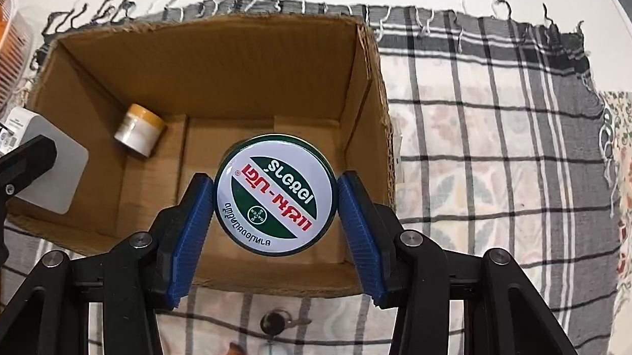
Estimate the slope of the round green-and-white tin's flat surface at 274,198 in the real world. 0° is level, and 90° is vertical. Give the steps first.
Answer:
Normal (right, down, forward): (0.07, 0.11, -0.99)
Up: (0.02, -0.20, -0.98)
Result: 18 deg
